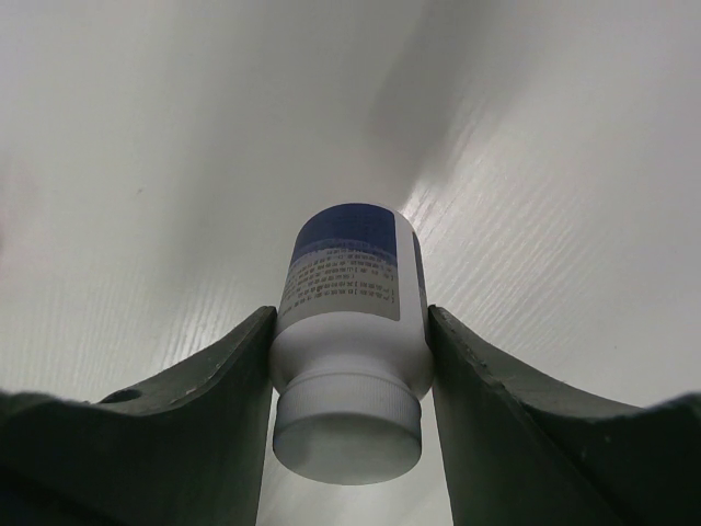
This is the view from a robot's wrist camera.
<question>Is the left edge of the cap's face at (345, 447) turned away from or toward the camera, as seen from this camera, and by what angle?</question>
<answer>4° away</answer>
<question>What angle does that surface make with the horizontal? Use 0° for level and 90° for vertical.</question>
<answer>9°</answer>
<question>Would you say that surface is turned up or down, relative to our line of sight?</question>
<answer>Down</answer>
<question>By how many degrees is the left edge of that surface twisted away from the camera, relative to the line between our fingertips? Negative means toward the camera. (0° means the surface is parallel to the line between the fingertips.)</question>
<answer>1</answer>
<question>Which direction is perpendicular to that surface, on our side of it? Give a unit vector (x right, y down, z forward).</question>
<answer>[-0.03, 0.62, -0.78]</answer>
